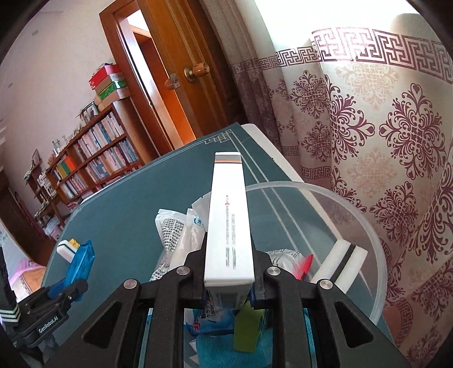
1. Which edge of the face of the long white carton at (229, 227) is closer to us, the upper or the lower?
the lower edge
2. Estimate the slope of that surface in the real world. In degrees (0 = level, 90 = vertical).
18°
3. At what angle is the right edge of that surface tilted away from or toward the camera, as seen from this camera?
1° toward the camera
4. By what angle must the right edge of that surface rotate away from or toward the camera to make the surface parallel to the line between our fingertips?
turn it 2° away from the camera
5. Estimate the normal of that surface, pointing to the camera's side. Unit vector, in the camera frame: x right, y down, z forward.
x=-0.03, y=-0.75, z=-0.67
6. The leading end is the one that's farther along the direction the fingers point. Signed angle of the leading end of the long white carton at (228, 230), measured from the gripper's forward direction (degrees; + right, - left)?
-1
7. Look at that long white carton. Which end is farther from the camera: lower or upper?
the upper end
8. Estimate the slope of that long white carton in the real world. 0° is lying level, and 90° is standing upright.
5°
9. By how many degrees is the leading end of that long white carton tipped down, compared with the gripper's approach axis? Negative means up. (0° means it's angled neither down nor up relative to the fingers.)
-30
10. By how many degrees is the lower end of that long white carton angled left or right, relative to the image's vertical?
1° right
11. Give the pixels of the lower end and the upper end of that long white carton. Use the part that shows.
(229, 308) and (226, 152)
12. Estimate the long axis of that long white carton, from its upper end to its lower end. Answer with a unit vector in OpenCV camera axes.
x=0.01, y=0.68, z=-0.74
